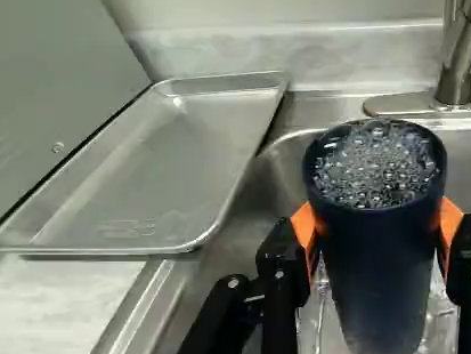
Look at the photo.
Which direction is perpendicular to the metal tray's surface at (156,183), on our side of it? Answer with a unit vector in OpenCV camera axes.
x=-0.39, y=-0.71, z=-0.59
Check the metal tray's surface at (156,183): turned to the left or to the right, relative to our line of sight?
left
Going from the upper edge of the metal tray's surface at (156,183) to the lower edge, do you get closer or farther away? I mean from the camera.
closer
